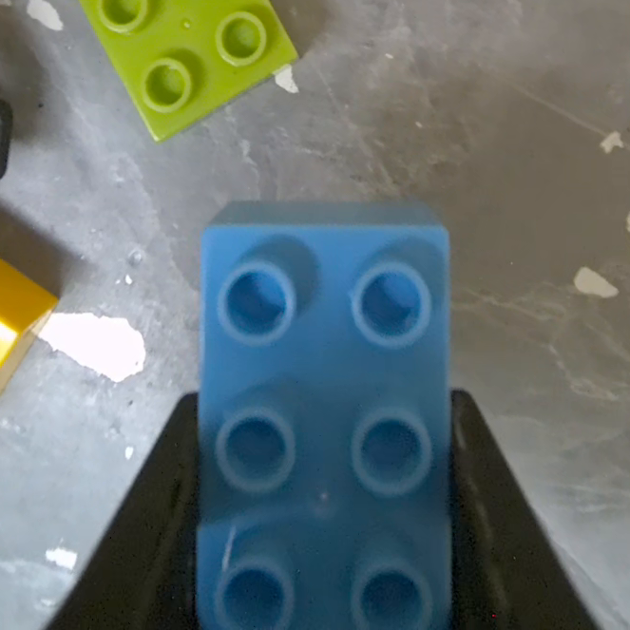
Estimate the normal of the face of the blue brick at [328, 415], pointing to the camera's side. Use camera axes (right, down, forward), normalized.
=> x=0.02, y=0.24, z=-0.97
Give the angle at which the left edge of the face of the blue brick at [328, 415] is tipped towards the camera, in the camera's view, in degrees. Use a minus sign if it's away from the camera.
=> 2
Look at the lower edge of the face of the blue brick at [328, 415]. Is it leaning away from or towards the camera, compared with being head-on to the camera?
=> Away.
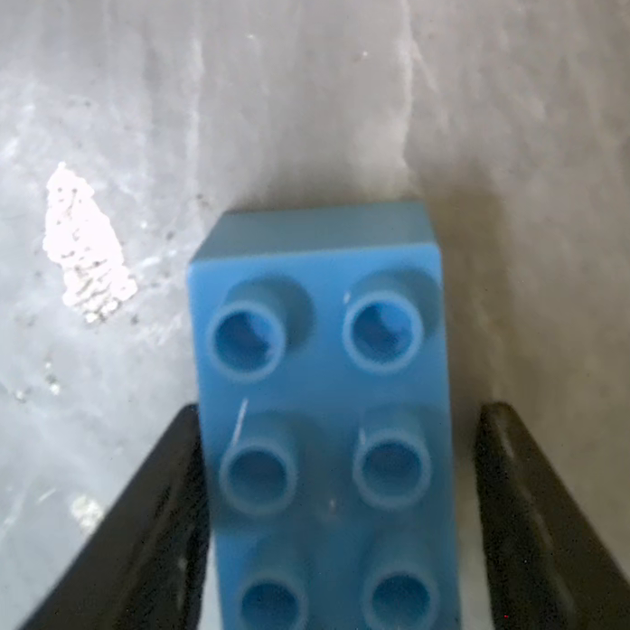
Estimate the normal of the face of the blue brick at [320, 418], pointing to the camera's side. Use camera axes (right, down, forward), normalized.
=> x=0.00, y=0.37, z=-0.93
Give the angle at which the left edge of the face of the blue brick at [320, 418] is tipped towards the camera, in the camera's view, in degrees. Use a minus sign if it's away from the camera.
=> 0
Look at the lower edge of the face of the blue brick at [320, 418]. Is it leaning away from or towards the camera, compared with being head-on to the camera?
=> Away.
